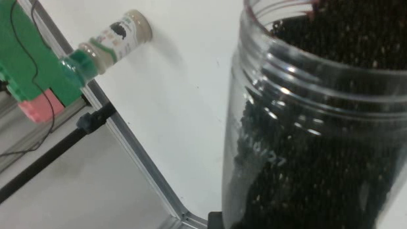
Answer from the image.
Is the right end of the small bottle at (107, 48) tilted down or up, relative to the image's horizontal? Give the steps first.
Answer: Ends: right (146, 18); left (68, 78)
Result: up
